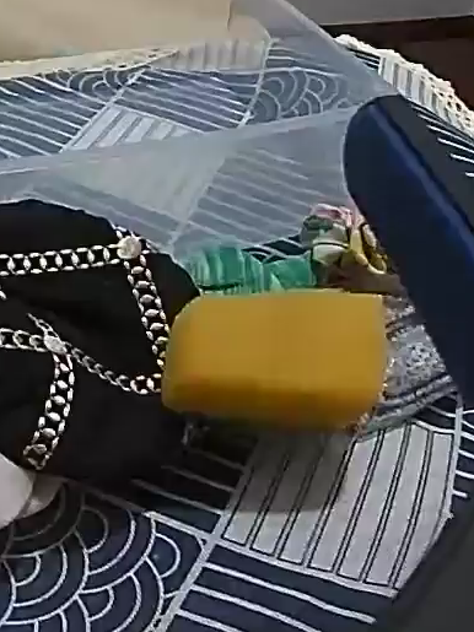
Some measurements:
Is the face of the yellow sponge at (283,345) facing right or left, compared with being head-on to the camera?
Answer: Right
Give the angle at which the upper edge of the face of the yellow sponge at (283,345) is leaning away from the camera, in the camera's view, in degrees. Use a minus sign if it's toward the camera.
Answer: 29
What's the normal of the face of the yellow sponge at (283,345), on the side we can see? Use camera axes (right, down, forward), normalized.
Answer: (0.30, -0.49, -0.82)
